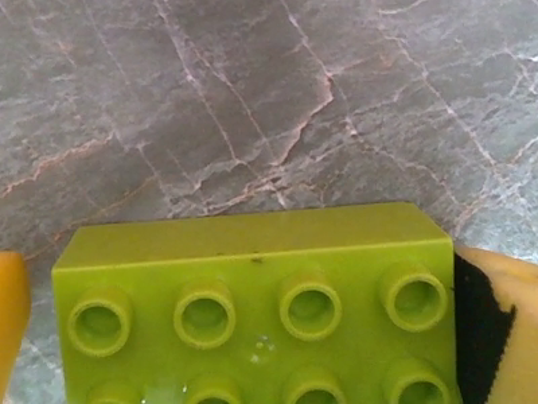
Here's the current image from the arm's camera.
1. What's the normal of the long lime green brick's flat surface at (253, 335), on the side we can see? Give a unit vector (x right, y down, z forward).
x=0.10, y=0.23, z=-0.97
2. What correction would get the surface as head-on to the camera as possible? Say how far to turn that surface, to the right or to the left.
Turn it 4 degrees to the left
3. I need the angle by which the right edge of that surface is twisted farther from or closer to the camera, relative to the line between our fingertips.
2 degrees farther from the camera
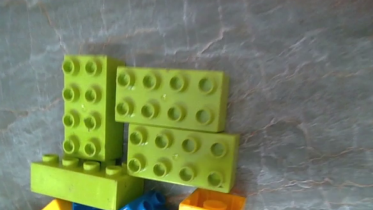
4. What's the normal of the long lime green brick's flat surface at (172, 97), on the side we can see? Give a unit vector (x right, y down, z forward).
x=-0.35, y=-0.03, z=-0.94
